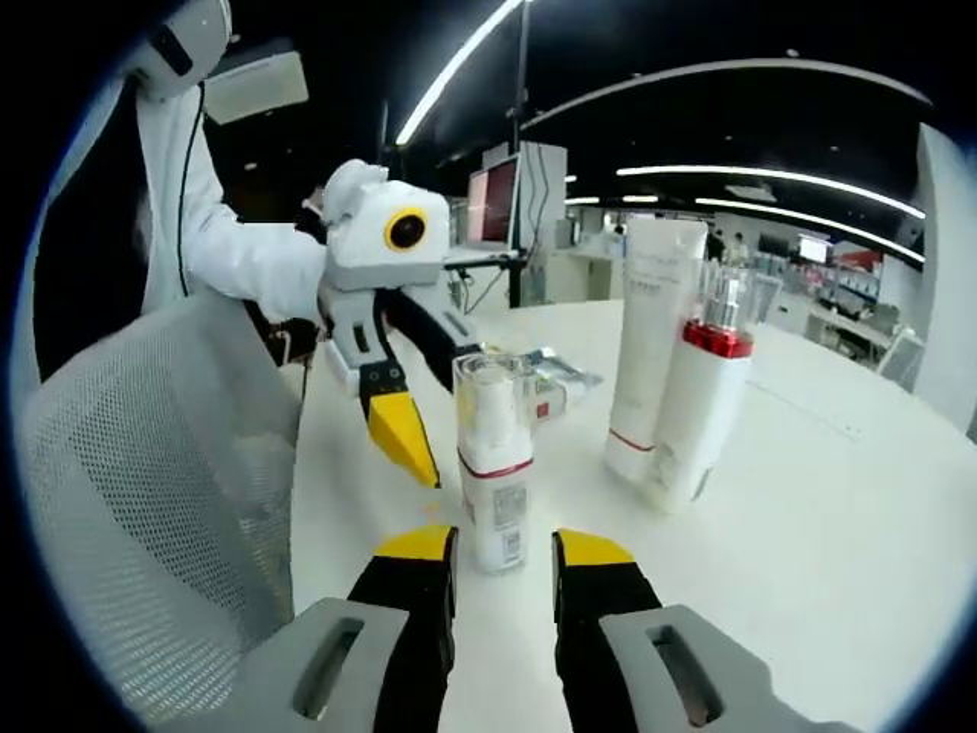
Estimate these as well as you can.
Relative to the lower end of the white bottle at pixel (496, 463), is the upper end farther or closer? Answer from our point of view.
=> closer
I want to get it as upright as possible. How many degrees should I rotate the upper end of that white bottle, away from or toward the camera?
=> turn it toward the camera by 6 degrees
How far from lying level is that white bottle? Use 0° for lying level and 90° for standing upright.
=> 84 degrees
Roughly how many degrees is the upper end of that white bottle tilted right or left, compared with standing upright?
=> left by 1 degree
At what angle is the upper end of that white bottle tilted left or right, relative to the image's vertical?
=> left by 3 degrees
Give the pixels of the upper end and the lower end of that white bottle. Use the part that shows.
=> (491, 354) and (502, 571)
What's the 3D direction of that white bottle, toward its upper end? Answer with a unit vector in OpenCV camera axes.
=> x=-0.04, y=-0.95, z=-0.30
